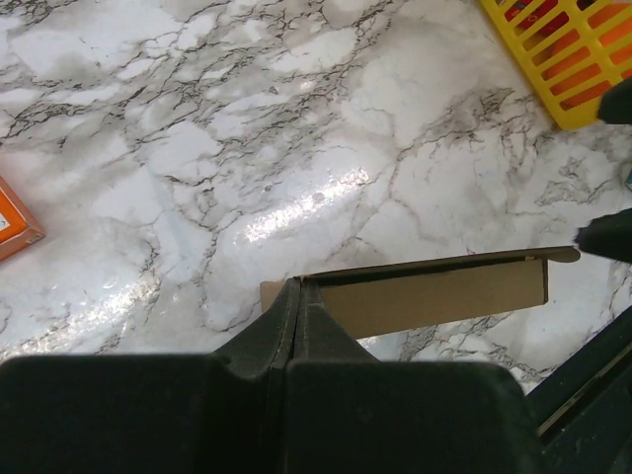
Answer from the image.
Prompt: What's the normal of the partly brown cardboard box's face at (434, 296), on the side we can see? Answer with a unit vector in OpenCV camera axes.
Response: (0.29, -0.03, -0.96)

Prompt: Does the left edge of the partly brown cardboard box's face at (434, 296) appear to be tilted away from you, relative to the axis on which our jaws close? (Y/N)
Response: N

